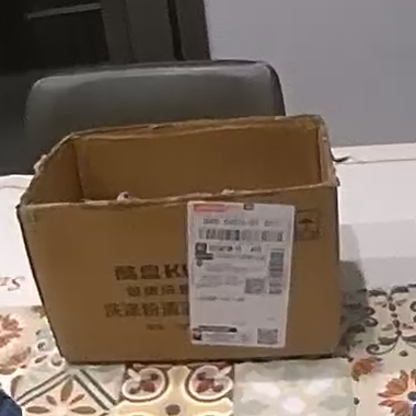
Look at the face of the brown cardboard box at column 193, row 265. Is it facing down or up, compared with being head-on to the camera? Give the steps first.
Normal (right, down, forward): x=-0.09, y=0.48, z=-0.87
Result: Down.

